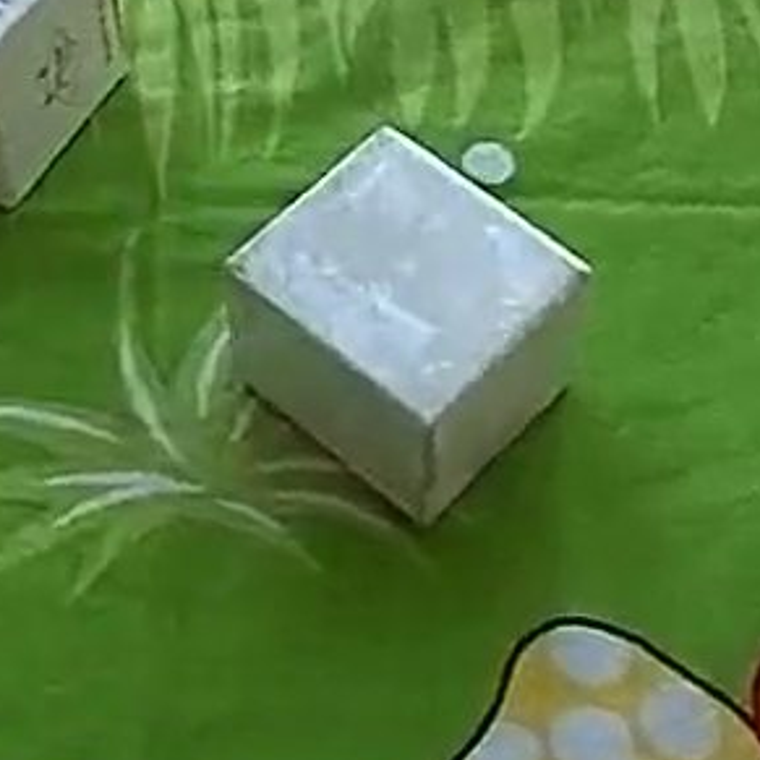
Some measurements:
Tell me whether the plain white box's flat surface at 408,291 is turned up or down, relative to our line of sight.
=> up
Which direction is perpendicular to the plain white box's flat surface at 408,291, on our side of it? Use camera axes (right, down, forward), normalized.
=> (0.01, -0.51, -0.86)
